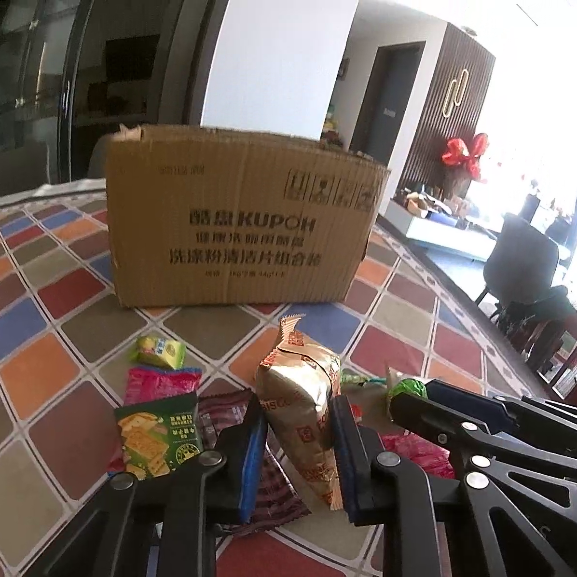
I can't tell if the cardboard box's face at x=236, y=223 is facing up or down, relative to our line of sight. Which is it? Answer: Down
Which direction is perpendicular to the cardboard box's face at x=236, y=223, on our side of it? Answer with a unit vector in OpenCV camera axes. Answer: x=0.26, y=0.59, z=-0.76
